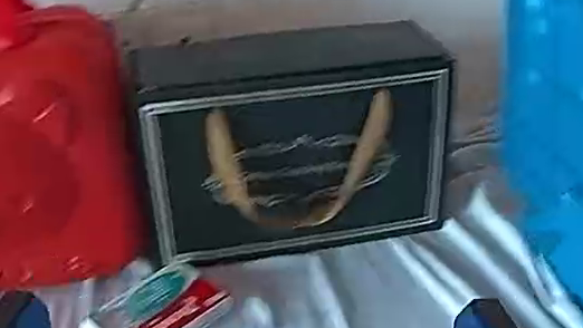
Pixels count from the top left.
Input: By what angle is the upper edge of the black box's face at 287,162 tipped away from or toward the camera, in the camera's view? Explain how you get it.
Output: Normal (right, down, forward): [0.21, 0.47, -0.86]
Result: Toward by 28°
